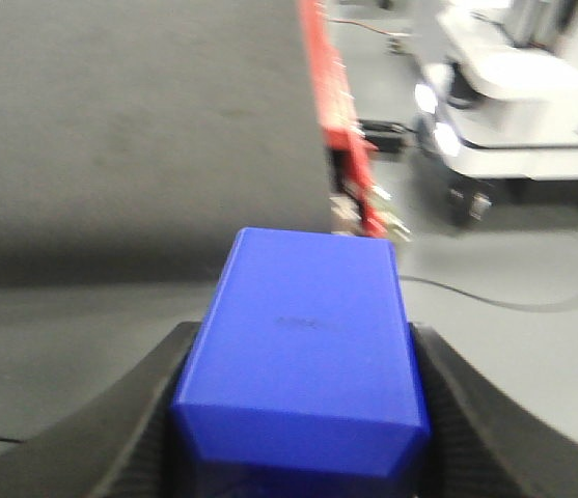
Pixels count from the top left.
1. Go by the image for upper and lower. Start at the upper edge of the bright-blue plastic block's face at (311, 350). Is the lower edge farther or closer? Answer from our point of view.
closer
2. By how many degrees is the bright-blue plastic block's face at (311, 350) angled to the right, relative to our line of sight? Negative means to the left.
3
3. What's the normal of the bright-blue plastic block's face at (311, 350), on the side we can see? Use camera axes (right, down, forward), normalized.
x=0.01, y=-0.88, z=-0.48
